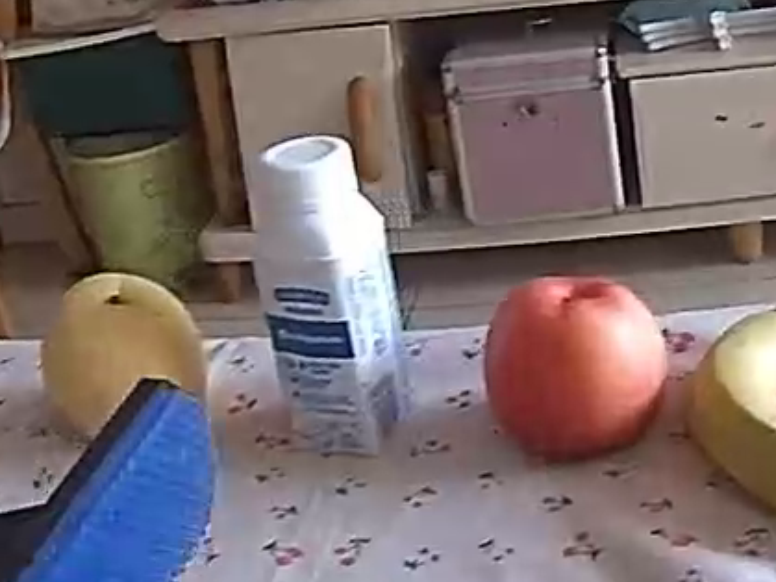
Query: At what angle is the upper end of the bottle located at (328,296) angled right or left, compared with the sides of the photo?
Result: left by 9 degrees
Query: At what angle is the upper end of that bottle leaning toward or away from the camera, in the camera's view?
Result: toward by 22 degrees
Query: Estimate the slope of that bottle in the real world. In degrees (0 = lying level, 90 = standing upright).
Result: 84 degrees
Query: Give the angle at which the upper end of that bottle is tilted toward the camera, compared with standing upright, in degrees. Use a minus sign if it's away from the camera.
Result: -4
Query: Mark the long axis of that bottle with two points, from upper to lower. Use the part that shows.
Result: (305,136) and (355,455)
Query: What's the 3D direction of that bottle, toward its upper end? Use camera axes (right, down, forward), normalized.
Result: [-0.12, -0.92, -0.36]
